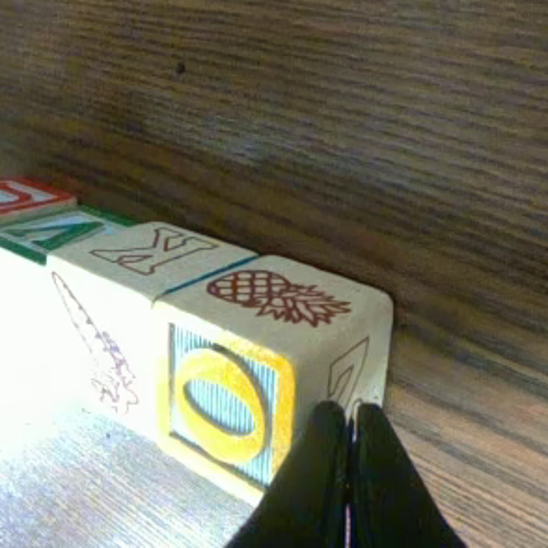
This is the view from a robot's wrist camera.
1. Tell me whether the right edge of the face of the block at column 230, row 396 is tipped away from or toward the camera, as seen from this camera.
toward
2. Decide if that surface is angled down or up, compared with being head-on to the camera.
down
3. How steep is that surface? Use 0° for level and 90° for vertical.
1°
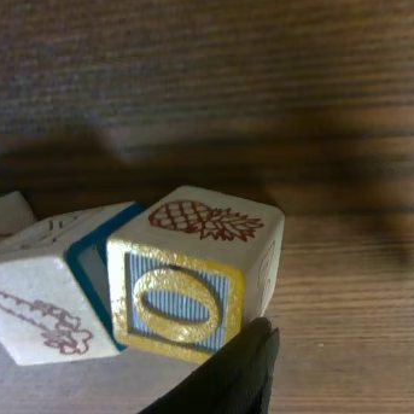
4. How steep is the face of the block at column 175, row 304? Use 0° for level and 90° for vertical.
4°
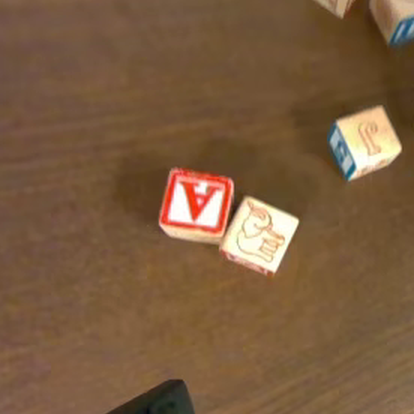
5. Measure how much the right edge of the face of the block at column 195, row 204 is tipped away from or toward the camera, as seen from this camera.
toward by 6°
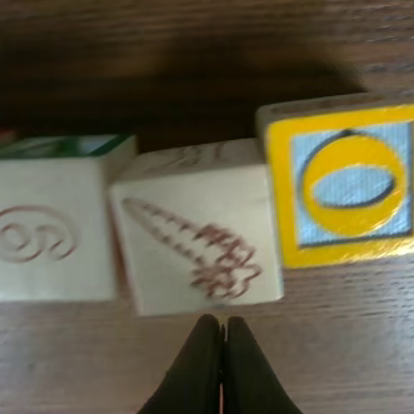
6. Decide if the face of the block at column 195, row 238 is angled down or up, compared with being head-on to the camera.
down
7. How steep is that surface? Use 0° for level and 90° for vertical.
2°
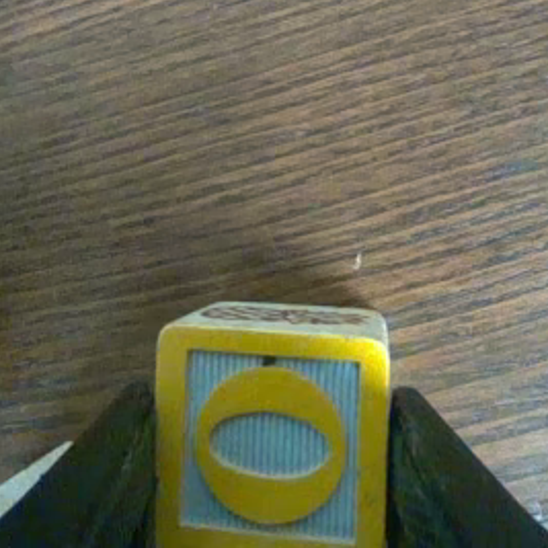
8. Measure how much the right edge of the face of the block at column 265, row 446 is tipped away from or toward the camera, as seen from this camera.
toward by 6°
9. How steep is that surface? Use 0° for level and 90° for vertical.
5°
